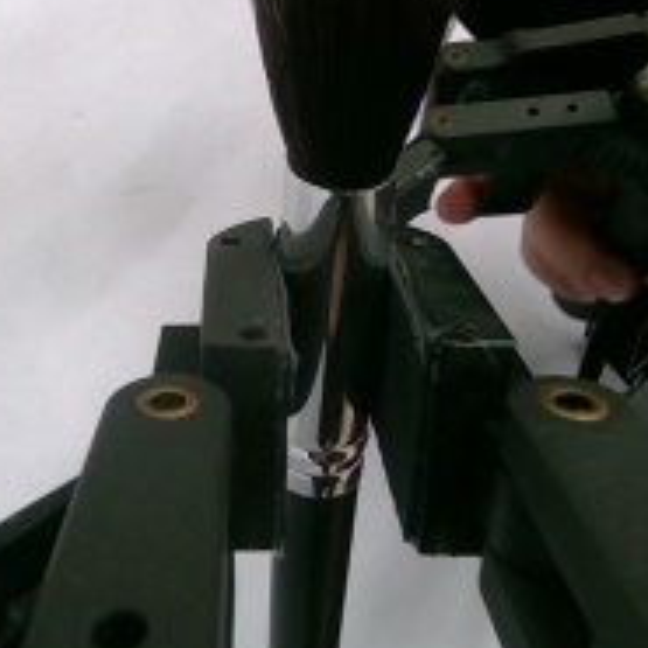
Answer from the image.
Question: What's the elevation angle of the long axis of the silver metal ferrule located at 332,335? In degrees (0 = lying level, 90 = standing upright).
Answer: 42 degrees

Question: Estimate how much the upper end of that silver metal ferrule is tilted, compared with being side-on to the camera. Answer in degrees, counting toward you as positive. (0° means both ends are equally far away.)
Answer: 27

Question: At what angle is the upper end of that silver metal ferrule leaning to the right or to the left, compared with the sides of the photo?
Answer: right by 2 degrees

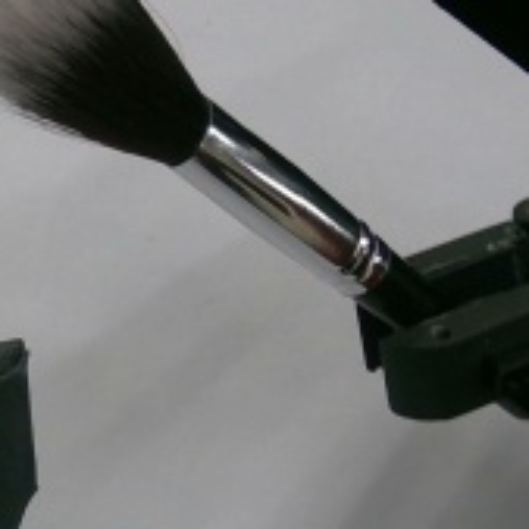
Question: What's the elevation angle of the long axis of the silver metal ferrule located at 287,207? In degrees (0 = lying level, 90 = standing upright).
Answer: 24 degrees

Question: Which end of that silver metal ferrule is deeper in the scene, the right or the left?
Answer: right

